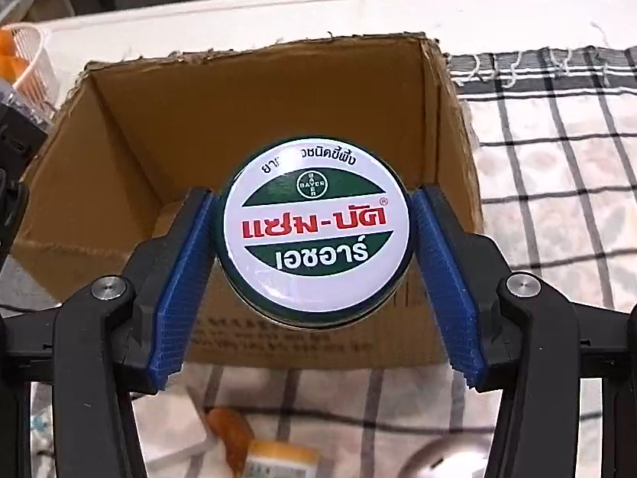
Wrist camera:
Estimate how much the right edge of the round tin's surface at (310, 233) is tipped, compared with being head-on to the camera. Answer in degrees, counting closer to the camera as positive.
0
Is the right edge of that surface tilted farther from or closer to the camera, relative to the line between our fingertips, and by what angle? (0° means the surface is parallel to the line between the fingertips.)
0°
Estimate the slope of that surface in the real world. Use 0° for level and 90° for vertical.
19°
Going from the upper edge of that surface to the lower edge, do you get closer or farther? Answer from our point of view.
Closer
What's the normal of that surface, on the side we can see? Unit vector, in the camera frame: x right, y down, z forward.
(0.02, -0.30, -0.95)
